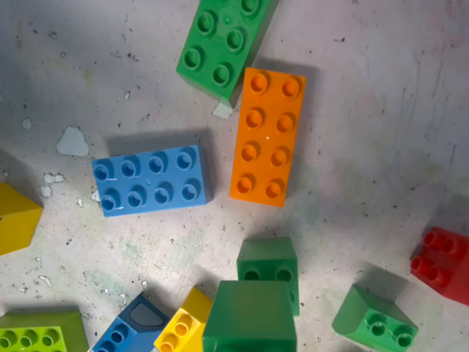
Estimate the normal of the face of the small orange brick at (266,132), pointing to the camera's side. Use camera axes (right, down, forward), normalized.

[-0.10, 0.03, -1.00]

